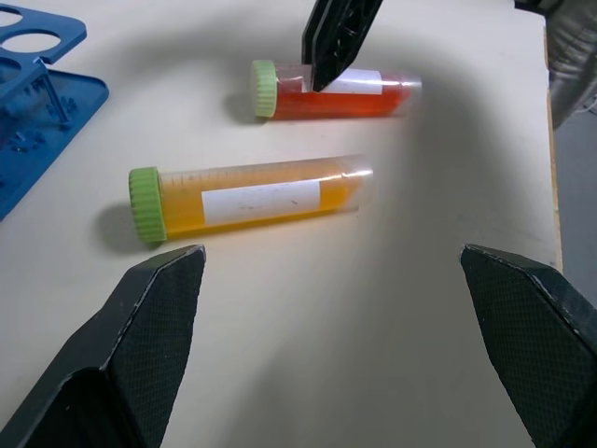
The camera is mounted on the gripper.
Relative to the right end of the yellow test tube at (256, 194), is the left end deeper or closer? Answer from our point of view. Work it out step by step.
Ends: left (132, 212); right (373, 177)
Axis, right to left (right, down, forward): [-0.94, 0.17, -0.28]
Result: closer
